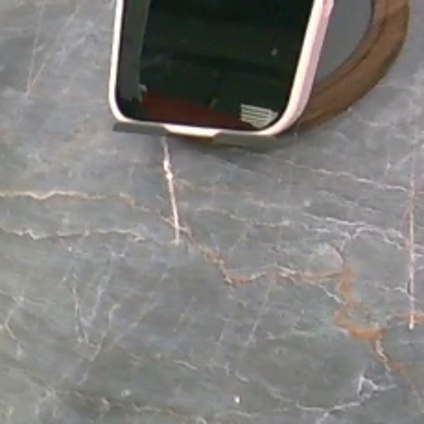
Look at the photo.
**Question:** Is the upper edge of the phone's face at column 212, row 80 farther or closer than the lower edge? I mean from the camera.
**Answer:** closer

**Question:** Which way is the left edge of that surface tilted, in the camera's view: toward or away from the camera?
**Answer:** away

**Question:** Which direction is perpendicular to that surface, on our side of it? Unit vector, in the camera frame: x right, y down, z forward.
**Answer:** [-0.42, 0.25, -0.87]

